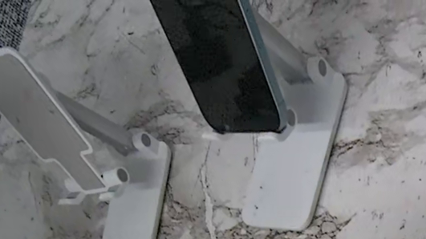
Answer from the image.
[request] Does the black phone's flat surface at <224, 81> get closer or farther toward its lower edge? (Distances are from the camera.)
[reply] Farther
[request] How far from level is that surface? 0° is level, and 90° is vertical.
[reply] 60°
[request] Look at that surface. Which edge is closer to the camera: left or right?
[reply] Right
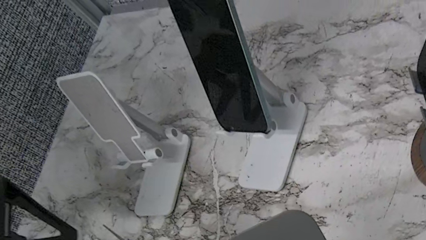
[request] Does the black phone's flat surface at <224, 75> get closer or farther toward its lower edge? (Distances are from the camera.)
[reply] Farther
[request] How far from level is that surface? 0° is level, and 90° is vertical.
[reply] 63°
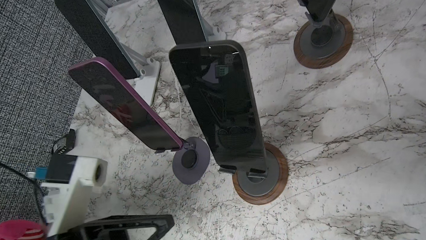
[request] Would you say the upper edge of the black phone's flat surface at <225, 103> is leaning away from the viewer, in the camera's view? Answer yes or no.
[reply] No
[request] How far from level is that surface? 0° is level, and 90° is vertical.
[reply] 63°
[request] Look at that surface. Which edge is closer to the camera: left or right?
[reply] Right
